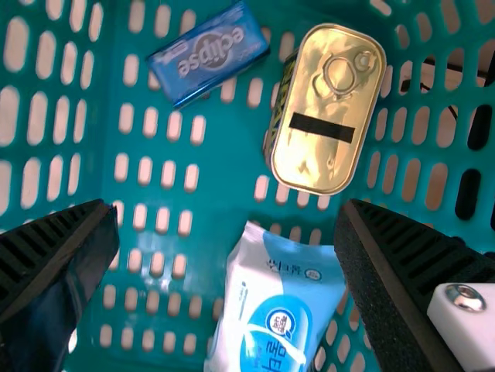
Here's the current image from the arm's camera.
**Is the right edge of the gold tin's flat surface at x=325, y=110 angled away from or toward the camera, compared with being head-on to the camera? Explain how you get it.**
Normal (right, down, forward): [0.09, 0.18, -0.98]
Result: Away.

